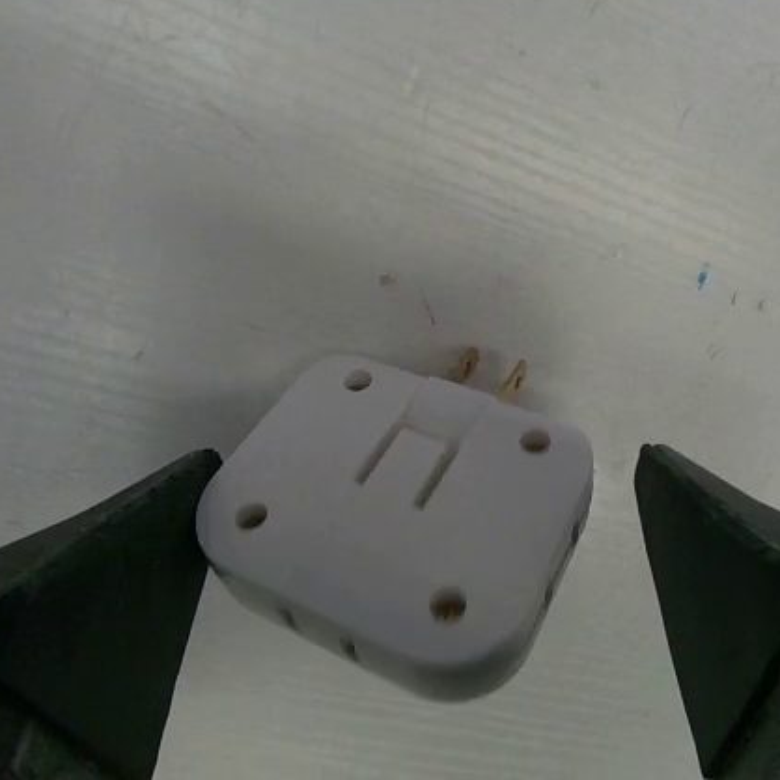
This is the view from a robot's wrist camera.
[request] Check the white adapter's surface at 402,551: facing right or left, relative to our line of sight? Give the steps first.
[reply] Normal (right, down, forward): x=-0.15, y=-0.71, z=-0.68
Result: left
